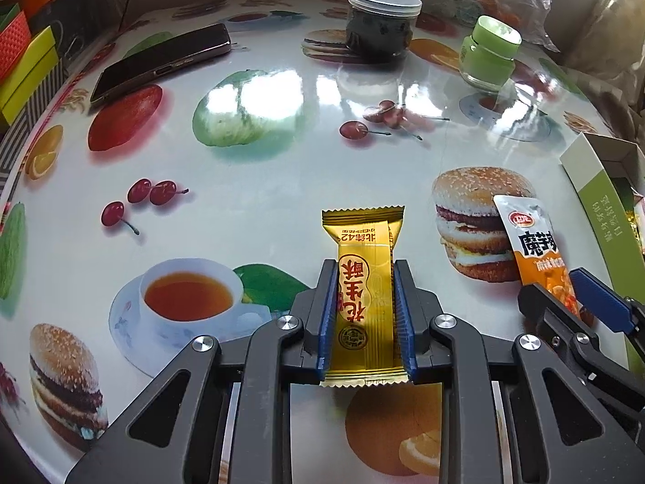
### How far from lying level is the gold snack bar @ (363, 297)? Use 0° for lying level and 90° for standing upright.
4 degrees.

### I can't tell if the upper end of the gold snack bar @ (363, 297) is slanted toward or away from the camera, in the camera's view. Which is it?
Away from the camera.

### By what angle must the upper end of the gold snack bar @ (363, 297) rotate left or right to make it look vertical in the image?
Turn it 1 degree right.

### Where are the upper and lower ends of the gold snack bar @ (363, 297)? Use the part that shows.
(362, 206) and (364, 387)

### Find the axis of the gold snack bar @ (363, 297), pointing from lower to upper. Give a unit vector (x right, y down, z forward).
(0.04, -0.95, 0.32)

